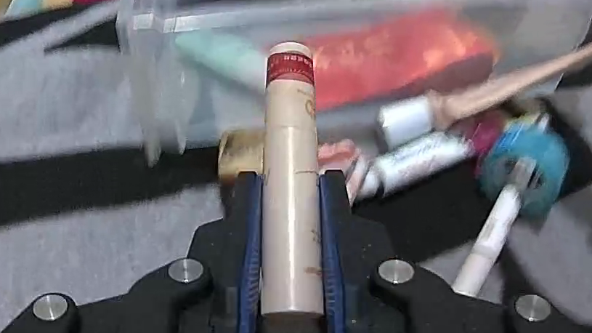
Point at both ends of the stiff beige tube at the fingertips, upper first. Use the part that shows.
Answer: (290, 42) and (292, 319)
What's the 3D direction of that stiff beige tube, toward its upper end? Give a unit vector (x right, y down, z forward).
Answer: (-0.01, -0.83, 0.55)
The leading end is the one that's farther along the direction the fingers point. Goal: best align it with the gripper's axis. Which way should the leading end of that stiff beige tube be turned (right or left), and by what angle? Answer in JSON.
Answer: {"turn": "none", "degrees": 0}
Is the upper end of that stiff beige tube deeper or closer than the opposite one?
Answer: deeper
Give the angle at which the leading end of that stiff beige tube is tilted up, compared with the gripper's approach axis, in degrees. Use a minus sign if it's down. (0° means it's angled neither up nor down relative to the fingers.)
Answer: 29
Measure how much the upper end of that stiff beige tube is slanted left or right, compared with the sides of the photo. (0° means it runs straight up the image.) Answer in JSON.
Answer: {"direction": "none", "degrees": 0}
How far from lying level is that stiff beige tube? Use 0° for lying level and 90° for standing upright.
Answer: 5°
